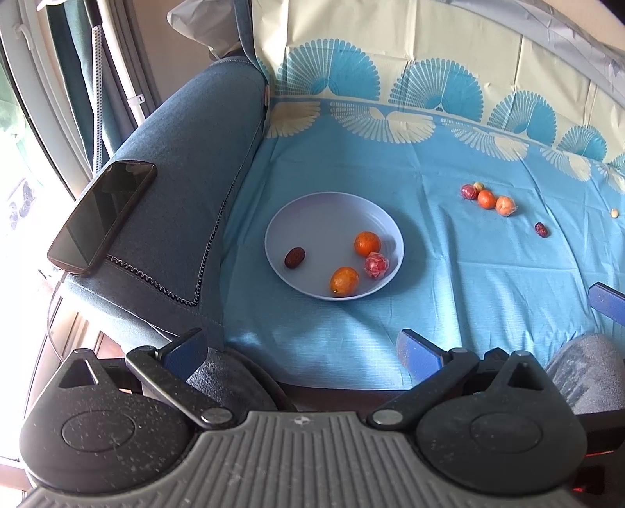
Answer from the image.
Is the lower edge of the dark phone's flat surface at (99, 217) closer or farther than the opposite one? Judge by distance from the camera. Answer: closer
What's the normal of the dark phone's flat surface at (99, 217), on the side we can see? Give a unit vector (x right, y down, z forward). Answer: (0.17, -0.57, -0.80)
